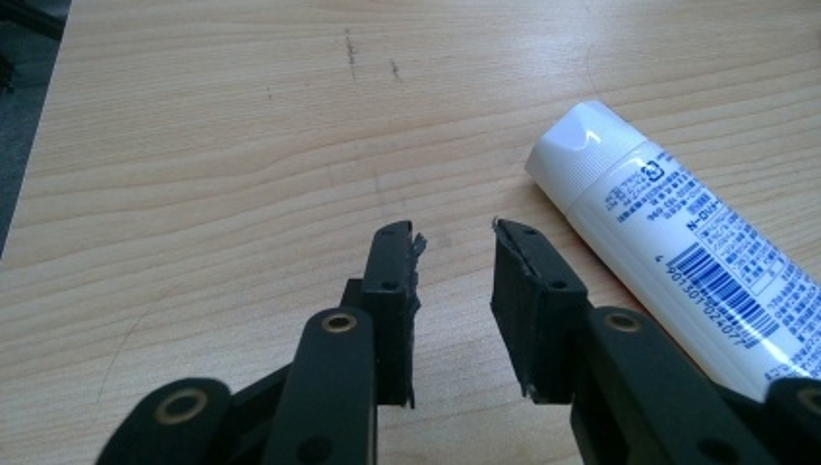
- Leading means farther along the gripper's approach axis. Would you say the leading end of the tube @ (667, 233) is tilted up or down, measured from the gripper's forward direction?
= Up
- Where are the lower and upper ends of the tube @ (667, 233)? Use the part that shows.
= (809, 380) and (559, 120)
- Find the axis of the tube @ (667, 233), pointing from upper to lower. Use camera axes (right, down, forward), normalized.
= [0.57, 0.77, -0.28]
